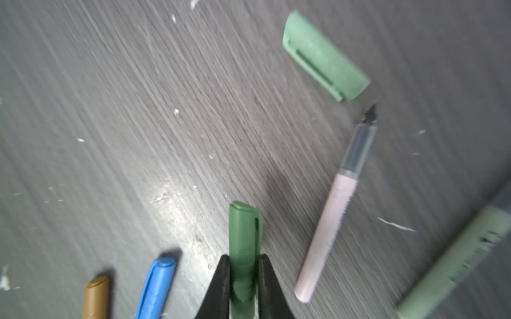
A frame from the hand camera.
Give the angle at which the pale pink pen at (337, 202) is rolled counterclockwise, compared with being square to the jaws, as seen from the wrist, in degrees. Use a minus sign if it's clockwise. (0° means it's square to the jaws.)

-22

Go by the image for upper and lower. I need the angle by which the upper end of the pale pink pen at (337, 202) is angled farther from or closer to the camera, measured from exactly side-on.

6° closer to the camera.

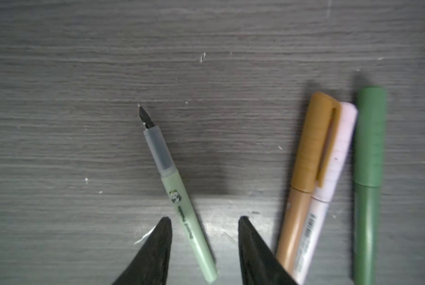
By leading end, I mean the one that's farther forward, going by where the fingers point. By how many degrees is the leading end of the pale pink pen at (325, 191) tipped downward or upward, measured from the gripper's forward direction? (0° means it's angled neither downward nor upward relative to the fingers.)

73° upward.

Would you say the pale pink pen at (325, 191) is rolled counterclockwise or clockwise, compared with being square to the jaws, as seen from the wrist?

Clockwise.

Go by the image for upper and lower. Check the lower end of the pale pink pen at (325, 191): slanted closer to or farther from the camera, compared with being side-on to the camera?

Farther from the camera.

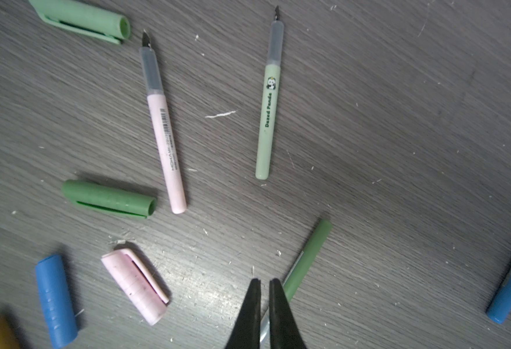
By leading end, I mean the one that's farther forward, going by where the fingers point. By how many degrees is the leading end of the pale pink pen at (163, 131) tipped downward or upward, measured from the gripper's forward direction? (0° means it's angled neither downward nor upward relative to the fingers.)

67° upward.

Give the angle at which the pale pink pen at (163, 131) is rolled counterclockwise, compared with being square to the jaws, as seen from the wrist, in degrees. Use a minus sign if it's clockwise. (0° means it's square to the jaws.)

11

